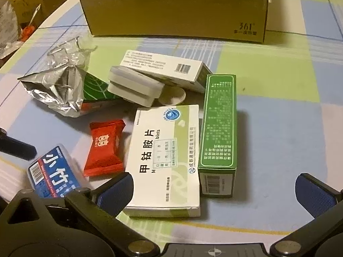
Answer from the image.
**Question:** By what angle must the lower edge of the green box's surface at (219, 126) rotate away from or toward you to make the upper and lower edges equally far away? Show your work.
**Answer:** Normal (right, down, forward): x=-0.19, y=-0.62, z=-0.76
Result: turn it away from me by 39°

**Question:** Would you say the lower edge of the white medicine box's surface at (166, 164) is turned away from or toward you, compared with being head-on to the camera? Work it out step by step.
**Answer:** Normal (right, down, forward): x=-0.16, y=-0.62, z=-0.77
Result: toward

